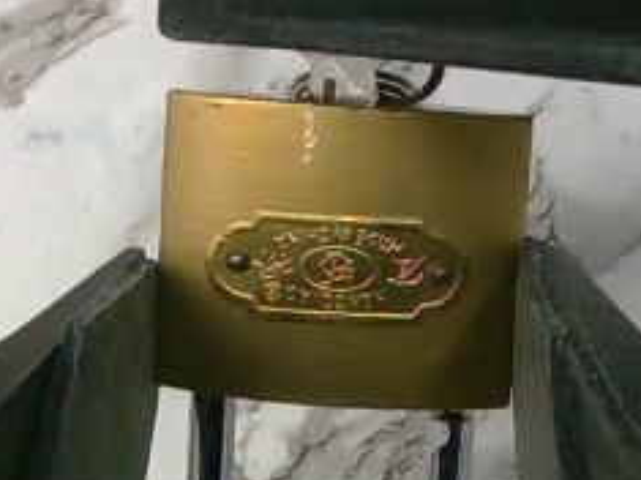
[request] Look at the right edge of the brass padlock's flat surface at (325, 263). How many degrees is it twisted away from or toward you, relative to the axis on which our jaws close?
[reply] 1° toward
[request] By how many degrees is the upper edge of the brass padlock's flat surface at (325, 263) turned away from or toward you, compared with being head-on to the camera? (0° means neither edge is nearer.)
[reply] 15° toward
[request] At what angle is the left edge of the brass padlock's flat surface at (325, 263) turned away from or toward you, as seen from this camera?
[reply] 4° away
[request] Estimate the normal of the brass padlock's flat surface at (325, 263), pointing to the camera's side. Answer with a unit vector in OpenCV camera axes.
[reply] [-0.07, 0.23, -0.97]
